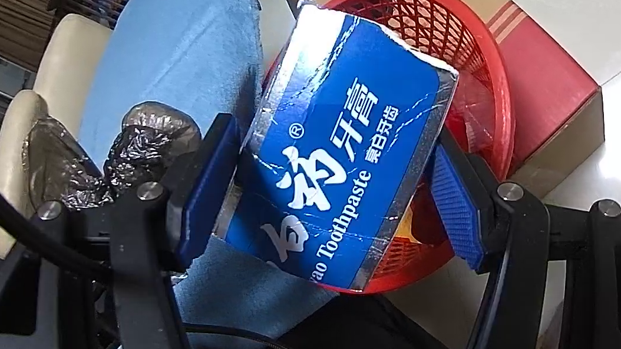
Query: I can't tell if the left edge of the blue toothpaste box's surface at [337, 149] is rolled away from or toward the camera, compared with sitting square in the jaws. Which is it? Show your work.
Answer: Normal (right, down, forward): x=-0.18, y=0.19, z=-0.96
Line between the fingertips: x=1.00, y=0.01, z=-0.03
Result: Away from the camera.
